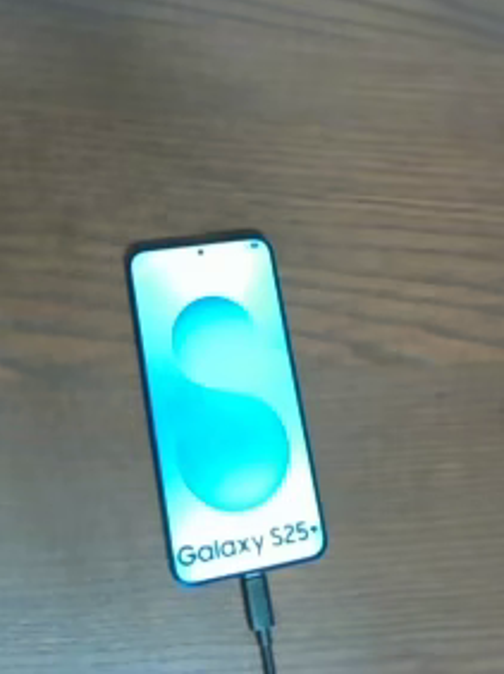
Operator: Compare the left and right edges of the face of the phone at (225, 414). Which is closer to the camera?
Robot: left
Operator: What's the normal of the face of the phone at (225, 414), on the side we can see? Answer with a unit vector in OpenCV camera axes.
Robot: x=0.26, y=-0.15, z=-0.96
